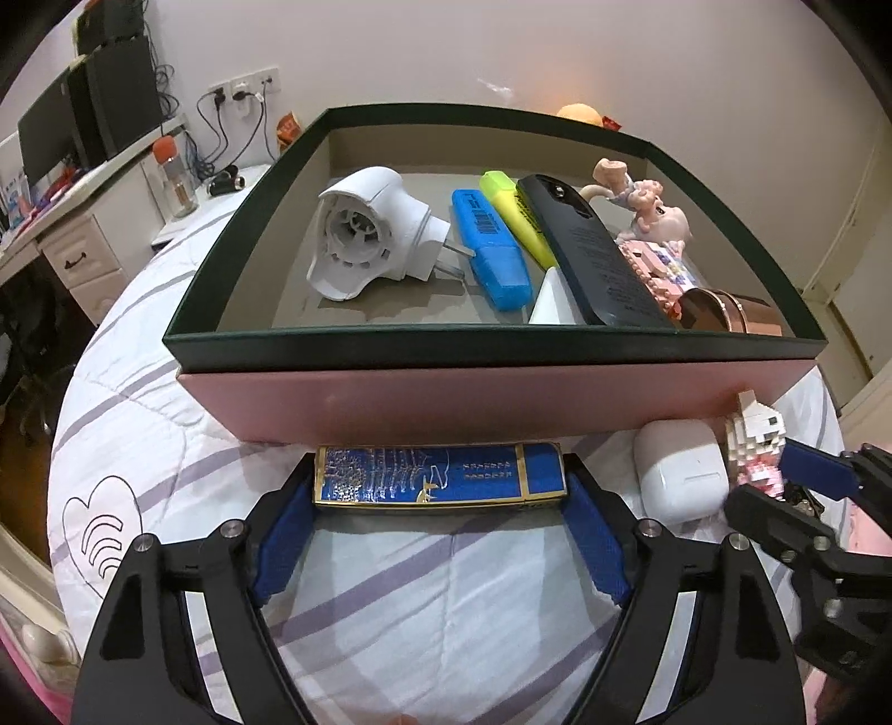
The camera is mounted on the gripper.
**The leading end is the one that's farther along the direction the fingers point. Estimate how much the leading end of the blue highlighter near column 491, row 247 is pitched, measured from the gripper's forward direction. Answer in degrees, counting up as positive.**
40

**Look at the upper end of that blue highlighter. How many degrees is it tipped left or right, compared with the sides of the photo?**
25 deg left

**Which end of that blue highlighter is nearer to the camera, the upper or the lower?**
lower

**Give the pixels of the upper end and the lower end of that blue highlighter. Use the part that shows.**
column 462, row 187 and column 518, row 309

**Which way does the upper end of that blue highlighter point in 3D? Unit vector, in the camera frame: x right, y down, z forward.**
x=-0.17, y=-0.81, z=0.57

